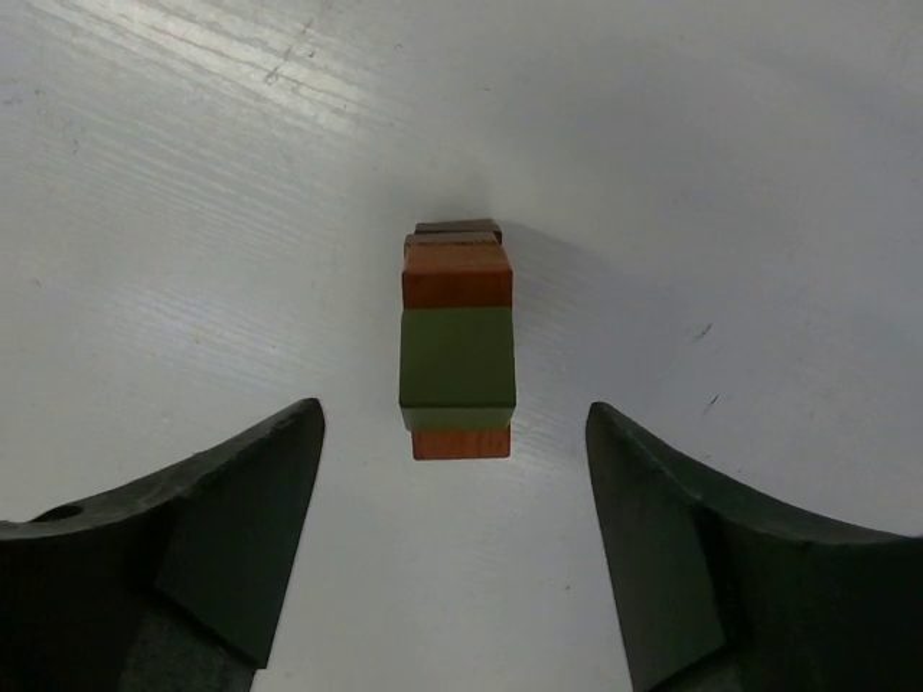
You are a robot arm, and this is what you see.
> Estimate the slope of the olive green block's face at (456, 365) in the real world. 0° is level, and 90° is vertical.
41 deg.
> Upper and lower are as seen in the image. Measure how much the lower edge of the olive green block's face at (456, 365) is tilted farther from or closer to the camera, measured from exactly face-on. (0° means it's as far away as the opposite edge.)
Closer by 15 deg.
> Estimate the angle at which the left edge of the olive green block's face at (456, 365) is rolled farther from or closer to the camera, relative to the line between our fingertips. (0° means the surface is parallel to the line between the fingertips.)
Closer by 2 deg.
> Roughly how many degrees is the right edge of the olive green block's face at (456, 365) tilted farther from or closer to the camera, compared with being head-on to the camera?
0 deg.
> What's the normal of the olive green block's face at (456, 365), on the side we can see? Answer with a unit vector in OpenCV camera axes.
x=0.01, y=-0.30, z=-0.95
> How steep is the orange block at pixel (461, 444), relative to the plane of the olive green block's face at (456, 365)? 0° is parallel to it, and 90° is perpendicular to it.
4 deg.
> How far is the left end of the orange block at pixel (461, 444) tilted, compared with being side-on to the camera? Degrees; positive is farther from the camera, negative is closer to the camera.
-5
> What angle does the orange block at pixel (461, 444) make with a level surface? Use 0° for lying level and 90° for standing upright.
2 deg.
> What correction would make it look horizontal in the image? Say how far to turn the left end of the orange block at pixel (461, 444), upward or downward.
Turn it up by 1 deg.
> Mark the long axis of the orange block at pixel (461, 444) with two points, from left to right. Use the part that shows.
(411, 446) and (510, 443)
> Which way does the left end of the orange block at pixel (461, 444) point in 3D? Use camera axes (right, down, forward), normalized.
x=-1.00, y=0.01, z=-0.08
